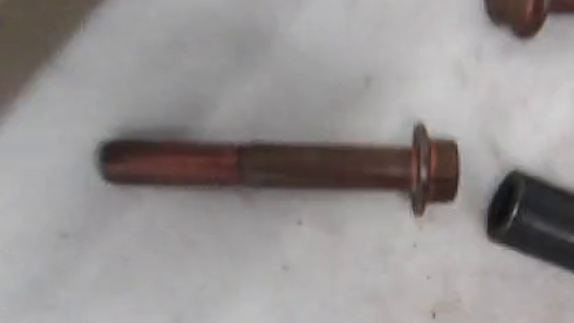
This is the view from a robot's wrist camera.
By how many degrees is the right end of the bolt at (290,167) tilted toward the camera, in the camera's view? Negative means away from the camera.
6
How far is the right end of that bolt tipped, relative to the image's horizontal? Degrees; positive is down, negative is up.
2
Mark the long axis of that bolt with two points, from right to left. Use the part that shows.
(459,174) and (99,159)
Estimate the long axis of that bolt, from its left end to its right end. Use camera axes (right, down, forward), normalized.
x=0.99, y=0.03, z=-0.11
